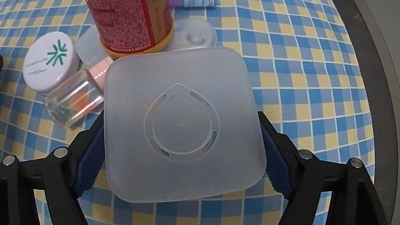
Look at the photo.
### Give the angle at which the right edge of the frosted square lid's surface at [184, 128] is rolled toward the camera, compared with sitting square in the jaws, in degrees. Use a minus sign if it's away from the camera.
1

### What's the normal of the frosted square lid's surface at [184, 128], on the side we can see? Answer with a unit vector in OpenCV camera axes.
(0.08, -0.21, -0.97)

